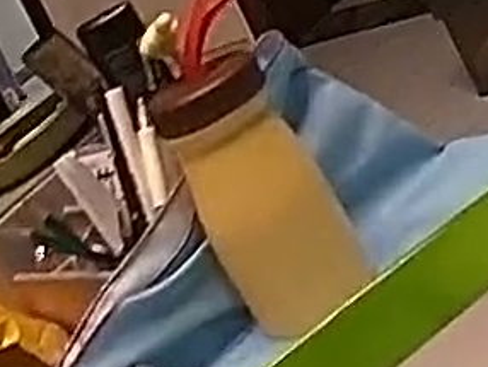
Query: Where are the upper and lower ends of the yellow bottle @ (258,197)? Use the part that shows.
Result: (195,71) and (323,322)
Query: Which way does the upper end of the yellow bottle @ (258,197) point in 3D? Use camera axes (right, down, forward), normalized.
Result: [-0.45, -0.85, -0.26]
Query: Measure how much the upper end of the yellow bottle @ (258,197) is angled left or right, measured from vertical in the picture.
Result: 27 degrees left
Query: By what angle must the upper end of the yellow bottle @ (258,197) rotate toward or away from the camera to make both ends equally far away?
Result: Turn it 17 degrees away from the camera
